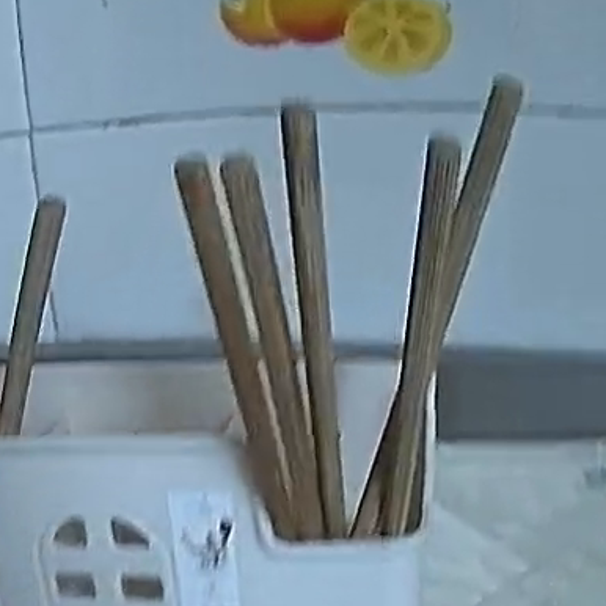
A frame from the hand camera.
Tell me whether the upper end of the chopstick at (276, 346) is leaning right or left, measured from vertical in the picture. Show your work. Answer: Ends: upper (237, 154); lower (313, 539)
Result: left
